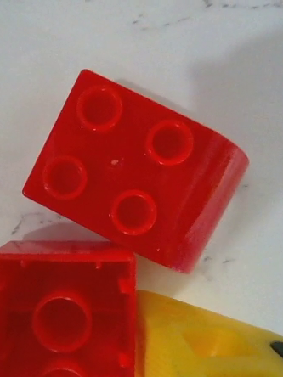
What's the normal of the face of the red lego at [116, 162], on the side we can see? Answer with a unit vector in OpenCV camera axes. [0.18, -0.02, -0.98]
